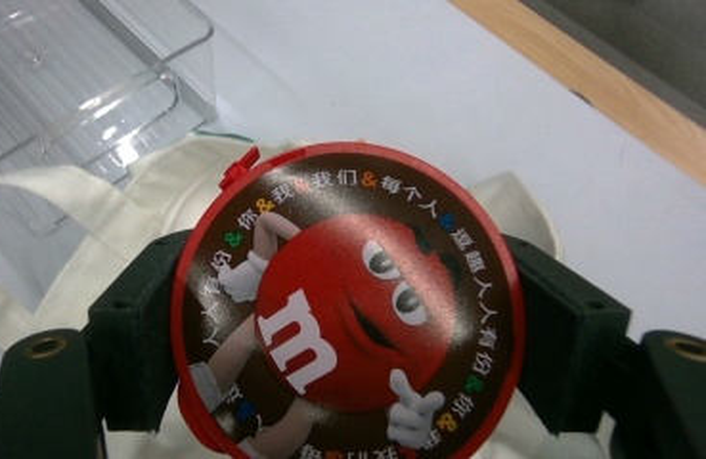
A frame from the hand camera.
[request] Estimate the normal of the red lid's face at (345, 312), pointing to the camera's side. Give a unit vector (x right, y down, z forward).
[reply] x=0.14, y=-0.02, z=-0.99
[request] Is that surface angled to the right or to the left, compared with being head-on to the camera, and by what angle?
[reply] to the right by 7 degrees
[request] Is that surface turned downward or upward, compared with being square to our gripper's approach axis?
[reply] upward
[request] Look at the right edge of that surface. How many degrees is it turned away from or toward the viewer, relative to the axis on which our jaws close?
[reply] 0 degrees
